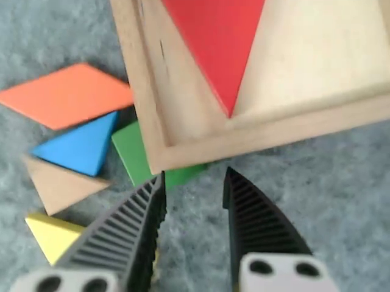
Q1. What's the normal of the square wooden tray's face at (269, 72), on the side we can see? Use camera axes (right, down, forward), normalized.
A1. [-0.05, 0.04, -1.00]

